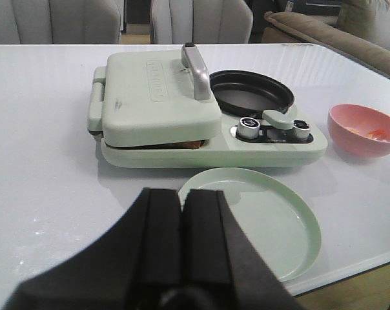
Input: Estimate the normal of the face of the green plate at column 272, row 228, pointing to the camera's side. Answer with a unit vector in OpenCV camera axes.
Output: (0.11, -0.78, -0.61)
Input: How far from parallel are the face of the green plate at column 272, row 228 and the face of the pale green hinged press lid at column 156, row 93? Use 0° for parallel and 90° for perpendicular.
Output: 6°
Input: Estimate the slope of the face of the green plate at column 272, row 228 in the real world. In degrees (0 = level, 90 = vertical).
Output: 2°
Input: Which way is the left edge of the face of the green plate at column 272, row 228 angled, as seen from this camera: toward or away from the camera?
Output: Toward
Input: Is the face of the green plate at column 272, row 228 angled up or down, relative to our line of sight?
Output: Up
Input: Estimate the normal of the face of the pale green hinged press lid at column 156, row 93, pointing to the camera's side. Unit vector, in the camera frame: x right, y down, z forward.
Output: (0.01, -0.76, -0.65)
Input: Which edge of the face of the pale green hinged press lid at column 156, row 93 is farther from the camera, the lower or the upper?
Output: Upper
